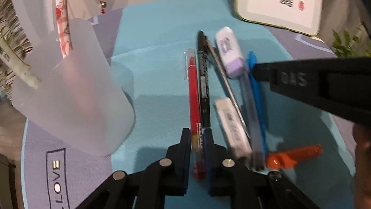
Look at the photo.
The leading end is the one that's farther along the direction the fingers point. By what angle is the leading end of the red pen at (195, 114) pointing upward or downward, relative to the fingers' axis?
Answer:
41 degrees up
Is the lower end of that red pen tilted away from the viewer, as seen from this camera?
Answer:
No
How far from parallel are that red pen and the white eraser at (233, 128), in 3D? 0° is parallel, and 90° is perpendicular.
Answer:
10 degrees
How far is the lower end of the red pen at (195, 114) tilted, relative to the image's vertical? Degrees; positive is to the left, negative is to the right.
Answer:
-4
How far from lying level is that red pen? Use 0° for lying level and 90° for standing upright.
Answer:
0 degrees
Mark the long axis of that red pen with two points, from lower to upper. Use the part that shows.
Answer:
(200, 179) and (190, 48)
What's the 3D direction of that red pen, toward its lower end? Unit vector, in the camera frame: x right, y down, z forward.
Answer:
[0.03, 0.87, -0.50]
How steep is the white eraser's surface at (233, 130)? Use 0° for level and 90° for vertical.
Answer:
2 degrees
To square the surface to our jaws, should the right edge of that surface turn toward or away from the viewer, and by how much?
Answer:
Turn it 1 degree away from the viewer
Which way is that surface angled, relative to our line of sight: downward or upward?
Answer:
Up
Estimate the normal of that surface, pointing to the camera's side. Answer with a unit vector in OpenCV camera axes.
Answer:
[-0.08, -0.52, -0.85]
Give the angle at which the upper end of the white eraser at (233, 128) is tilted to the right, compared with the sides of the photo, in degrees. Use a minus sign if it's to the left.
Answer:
-21
